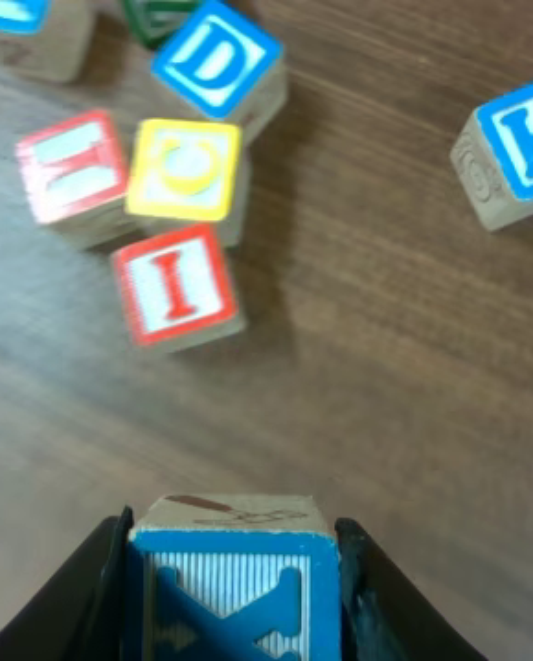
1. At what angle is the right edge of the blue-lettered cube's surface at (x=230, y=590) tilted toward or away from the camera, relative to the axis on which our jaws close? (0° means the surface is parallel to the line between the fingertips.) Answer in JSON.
{"direction": "toward", "degrees": 1}
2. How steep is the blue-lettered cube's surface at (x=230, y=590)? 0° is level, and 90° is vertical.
7°.
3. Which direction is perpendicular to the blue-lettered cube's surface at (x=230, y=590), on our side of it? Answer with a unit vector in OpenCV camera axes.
x=0.03, y=-0.04, z=-1.00
